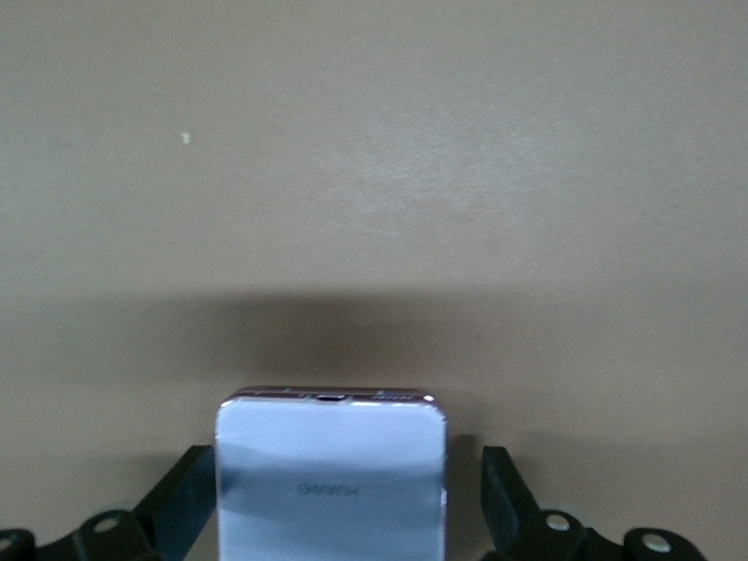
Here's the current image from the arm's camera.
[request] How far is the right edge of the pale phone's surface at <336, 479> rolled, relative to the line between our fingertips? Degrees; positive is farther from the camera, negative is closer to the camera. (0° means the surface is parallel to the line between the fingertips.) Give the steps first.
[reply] Normal (right, down, forward): x=-0.03, y=0.05, z=-1.00
Line between the fingertips: x=1.00, y=-0.02, z=-0.01
Result: -1
